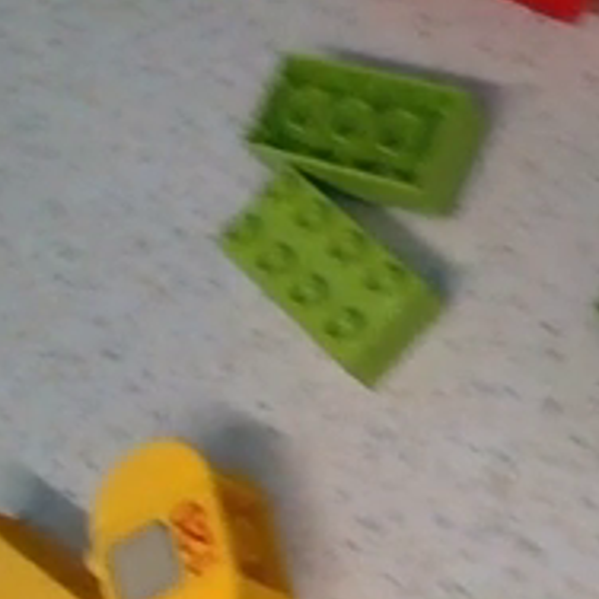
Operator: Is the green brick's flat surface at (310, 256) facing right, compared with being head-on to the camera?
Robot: No.
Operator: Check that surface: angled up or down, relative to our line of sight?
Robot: Up.
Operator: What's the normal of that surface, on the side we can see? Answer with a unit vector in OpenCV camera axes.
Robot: (-0.47, -0.36, -0.81)
